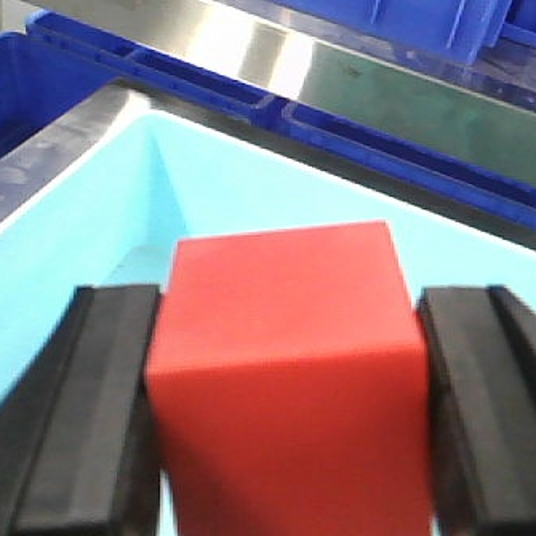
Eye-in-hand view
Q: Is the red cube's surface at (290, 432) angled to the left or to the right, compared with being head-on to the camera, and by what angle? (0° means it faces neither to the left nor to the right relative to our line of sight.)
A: To the right by 6 deg.
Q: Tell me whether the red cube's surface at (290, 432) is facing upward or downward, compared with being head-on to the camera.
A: Downward.
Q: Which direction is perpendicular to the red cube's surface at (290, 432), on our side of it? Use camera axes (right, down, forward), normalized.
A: x=0.05, y=0.54, z=-0.84
